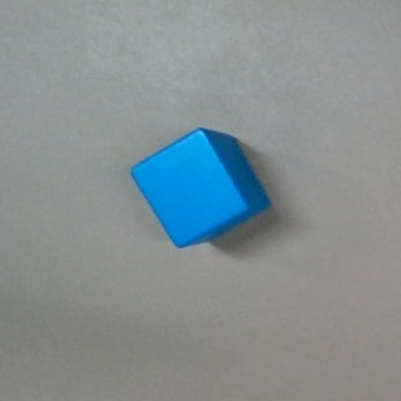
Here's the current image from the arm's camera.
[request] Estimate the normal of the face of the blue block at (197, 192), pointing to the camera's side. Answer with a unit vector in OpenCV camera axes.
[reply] [-0.32, 0.04, -0.95]
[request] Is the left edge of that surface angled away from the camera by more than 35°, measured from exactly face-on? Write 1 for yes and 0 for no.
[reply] 0
